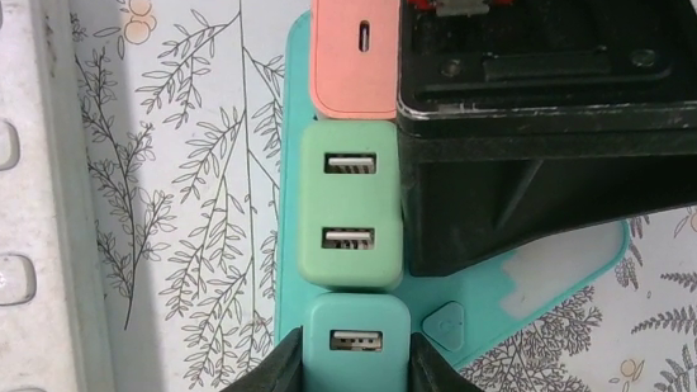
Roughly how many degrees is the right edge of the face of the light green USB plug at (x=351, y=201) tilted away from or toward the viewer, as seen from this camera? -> 3 deg toward
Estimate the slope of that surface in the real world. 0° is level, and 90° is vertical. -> 12 deg
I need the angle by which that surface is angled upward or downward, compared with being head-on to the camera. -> 16 deg up
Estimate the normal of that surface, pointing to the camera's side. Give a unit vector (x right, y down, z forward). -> x=-0.05, y=-0.29, z=-0.96
